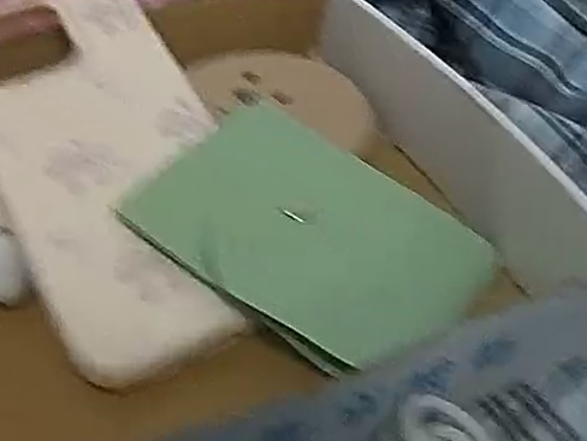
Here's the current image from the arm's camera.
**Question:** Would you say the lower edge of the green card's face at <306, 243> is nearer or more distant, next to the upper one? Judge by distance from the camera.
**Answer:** Nearer.

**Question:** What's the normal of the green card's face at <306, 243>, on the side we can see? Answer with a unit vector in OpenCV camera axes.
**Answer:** (0.18, -0.67, -0.72)

